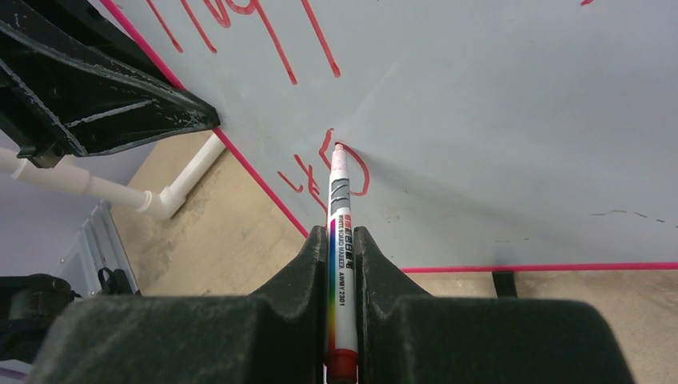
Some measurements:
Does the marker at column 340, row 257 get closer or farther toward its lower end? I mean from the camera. closer
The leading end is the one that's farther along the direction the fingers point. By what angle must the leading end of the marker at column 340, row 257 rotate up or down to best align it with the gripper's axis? turn it 12° up
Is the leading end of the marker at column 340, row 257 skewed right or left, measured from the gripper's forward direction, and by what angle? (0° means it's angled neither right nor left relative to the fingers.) 1° left
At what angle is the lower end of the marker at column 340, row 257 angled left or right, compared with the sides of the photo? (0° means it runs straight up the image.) 1° right
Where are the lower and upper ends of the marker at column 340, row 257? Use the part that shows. column 342, row 383 and column 338, row 144
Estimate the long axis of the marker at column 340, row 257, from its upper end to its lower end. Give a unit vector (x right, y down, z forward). x=0.01, y=0.56, z=-0.83
